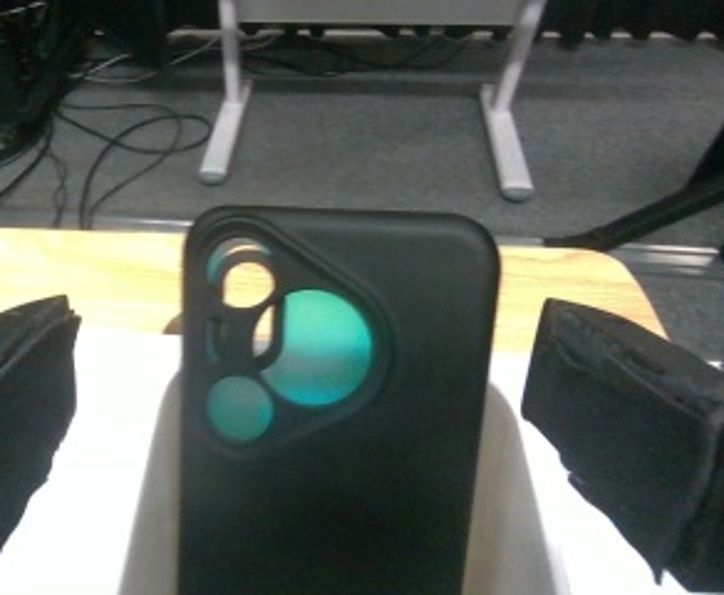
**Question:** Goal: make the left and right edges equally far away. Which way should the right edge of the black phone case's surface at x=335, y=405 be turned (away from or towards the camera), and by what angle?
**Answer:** 0 degrees

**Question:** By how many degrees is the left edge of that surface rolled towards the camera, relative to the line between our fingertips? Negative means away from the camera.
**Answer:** -10

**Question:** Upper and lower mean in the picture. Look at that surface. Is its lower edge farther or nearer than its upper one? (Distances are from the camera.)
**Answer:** farther

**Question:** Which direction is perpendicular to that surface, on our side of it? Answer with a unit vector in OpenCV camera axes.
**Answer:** (0.05, 0.15, -0.99)

